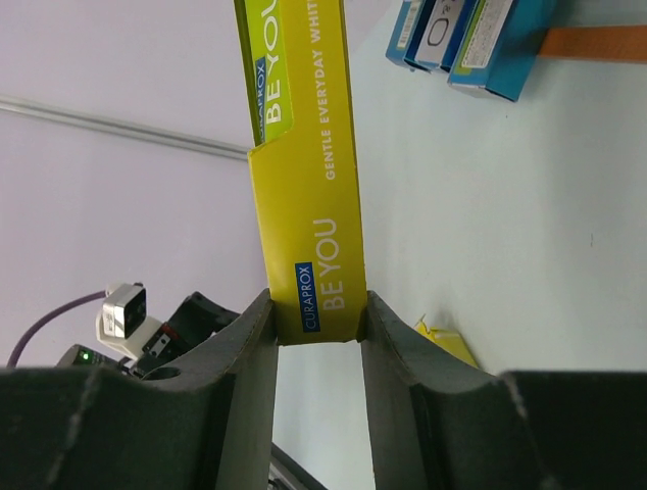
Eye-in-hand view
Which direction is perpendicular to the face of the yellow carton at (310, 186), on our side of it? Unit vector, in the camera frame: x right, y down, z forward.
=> [-0.08, 0.21, -0.97]
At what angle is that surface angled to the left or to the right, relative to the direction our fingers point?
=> Left by 5 deg.
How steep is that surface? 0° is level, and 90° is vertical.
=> 65 deg.
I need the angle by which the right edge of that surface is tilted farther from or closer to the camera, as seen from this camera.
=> Closer by 6 deg.
